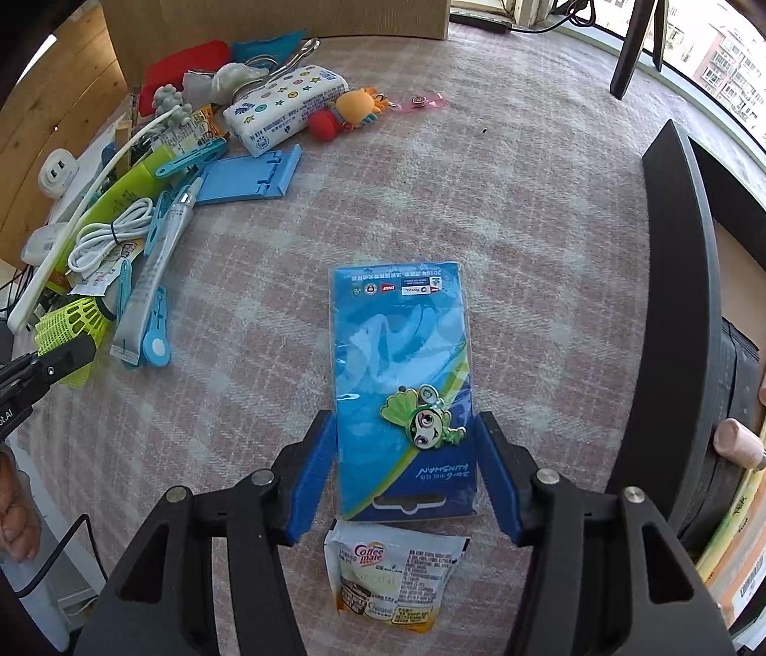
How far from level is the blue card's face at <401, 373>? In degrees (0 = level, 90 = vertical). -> 1 degree.
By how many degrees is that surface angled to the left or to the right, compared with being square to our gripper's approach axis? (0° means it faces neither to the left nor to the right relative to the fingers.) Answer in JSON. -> {"direction": "left", "degrees": 2}
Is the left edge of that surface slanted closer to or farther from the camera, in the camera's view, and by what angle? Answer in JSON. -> {"direction": "farther", "degrees": 2}
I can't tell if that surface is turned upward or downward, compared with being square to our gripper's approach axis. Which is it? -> Up.
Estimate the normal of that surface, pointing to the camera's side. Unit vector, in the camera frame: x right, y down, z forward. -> x=-0.10, y=-0.24, z=-0.97
